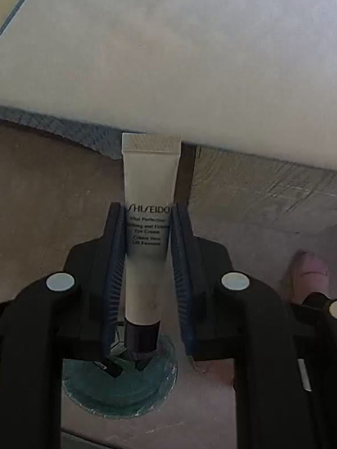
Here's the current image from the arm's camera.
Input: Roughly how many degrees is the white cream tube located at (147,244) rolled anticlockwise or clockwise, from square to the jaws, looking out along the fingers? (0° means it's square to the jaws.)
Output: 2° clockwise
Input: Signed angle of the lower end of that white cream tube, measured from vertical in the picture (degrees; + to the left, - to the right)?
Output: 2
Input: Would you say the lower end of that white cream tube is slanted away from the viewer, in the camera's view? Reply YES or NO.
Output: YES
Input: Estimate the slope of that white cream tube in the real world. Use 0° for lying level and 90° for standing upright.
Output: 25°
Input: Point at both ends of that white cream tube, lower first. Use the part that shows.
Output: (142,353) and (152,134)
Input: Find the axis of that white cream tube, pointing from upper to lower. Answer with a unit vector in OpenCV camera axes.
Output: (-0.05, 0.96, 0.28)
